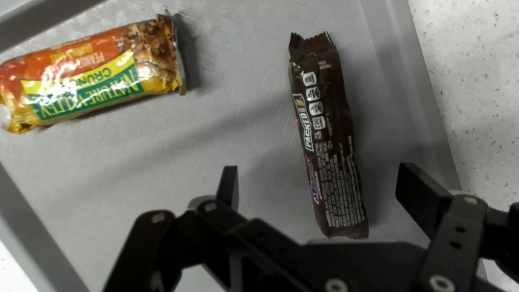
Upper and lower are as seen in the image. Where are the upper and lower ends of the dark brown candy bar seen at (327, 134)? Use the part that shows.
(312, 28) and (342, 239)
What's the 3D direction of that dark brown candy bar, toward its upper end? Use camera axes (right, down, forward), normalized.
[-0.19, -0.96, -0.22]
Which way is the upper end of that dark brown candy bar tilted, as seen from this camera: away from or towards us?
towards
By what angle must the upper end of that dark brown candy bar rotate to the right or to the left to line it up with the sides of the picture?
turn it 8° right
